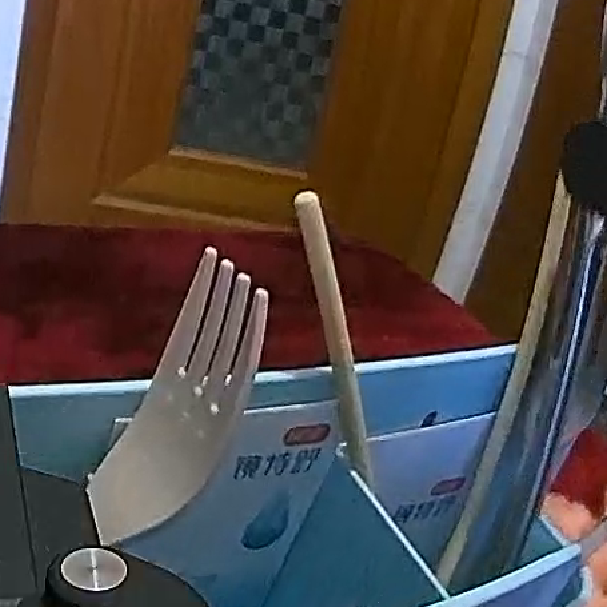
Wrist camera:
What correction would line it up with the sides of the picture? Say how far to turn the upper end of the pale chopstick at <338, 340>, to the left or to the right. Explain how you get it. Ends: upper <304, 192>; lower <363, 489>
Result: turn it to the right by 11 degrees
